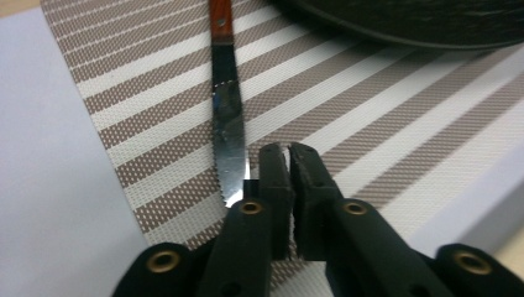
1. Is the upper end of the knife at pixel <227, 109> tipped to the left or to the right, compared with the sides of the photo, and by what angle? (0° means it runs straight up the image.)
left by 5°
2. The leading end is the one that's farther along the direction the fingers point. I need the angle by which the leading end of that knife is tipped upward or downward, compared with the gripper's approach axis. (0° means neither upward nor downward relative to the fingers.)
up by 47°
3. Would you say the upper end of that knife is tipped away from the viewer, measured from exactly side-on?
yes
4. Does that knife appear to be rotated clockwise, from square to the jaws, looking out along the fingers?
no
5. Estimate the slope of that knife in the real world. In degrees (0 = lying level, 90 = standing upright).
1°
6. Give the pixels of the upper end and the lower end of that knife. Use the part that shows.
<218, 0> and <235, 206>
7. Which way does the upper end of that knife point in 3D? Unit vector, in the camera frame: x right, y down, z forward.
x=-0.12, y=-0.89, z=0.43
